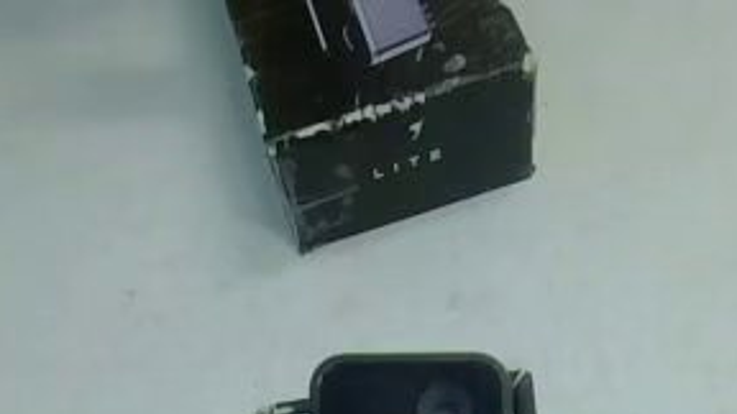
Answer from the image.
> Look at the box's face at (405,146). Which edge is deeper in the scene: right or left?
Right.
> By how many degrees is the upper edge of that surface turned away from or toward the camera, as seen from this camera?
Toward by 34°.
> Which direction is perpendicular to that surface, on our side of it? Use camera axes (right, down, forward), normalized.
[0.23, 0.58, -0.78]
